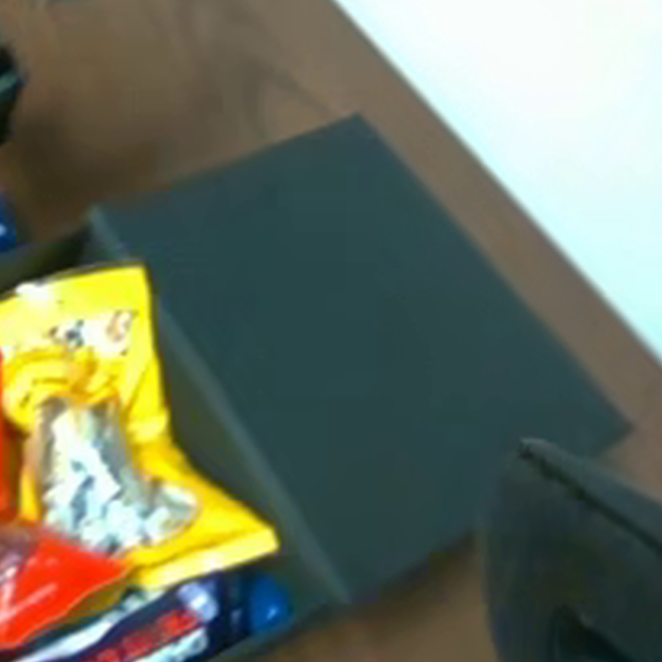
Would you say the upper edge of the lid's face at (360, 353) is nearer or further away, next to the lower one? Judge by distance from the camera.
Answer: Further away
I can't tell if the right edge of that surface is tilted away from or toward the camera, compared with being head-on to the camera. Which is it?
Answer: Away from the camera
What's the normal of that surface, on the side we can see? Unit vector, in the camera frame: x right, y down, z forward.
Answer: (0.39, -0.48, -0.78)
